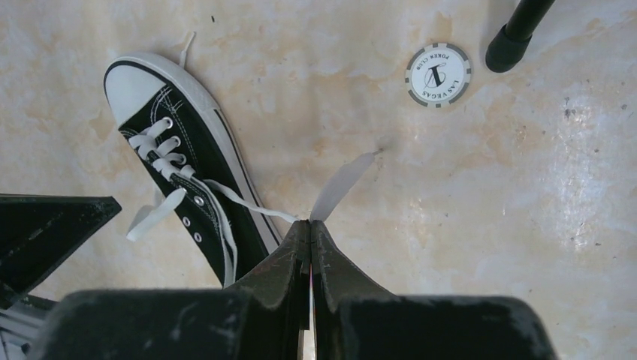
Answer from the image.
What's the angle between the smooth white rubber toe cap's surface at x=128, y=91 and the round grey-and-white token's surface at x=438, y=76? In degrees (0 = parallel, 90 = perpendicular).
5 degrees
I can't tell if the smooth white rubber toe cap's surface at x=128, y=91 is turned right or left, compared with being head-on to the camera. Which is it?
Left
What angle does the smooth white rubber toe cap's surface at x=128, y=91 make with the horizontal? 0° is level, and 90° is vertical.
4 degrees
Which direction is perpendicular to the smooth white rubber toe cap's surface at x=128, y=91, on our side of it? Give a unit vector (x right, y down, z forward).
[-0.34, 0.16, -0.92]
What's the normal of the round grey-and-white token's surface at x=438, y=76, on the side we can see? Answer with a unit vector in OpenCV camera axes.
[-0.42, 0.20, -0.89]
